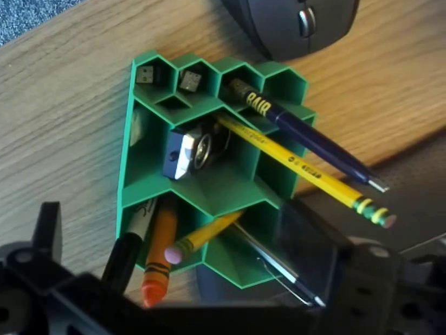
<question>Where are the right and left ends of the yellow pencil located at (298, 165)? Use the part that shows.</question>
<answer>(392, 223) and (218, 115)</answer>
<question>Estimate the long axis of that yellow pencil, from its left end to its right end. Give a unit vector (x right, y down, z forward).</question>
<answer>x=0.58, y=0.47, z=-0.66</answer>
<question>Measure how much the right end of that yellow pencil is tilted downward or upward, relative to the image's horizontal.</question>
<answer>32° downward.</answer>
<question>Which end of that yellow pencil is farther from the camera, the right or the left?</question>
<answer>The left end.</answer>
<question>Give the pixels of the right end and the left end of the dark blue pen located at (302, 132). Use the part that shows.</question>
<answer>(386, 190) and (229, 81)</answer>
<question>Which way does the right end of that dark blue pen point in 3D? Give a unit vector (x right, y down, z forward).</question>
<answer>x=0.55, y=0.57, z=-0.61</answer>
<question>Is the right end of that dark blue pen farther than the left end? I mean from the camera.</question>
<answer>No.</answer>
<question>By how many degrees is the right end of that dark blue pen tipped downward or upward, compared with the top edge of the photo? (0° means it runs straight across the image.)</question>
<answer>35° downward.</answer>
